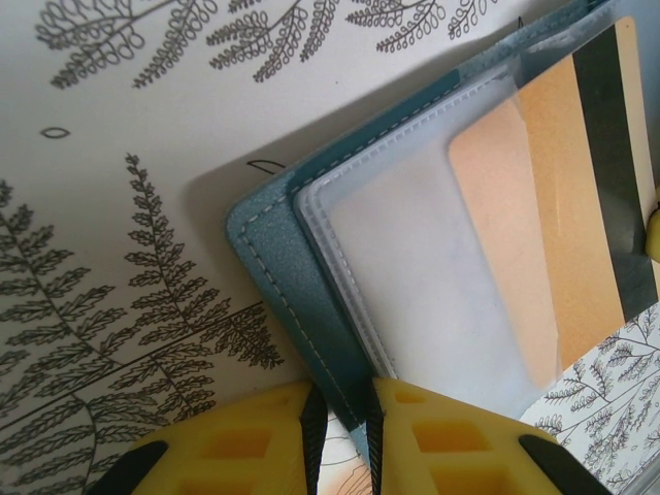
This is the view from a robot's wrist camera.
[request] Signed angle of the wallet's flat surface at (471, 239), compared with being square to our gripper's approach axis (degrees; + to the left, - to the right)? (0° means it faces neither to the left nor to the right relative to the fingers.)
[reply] -23
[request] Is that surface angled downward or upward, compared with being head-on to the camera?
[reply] downward
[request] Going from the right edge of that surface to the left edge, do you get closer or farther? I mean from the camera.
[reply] closer
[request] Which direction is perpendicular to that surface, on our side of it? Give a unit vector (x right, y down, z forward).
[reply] x=0.38, y=0.28, z=-0.88
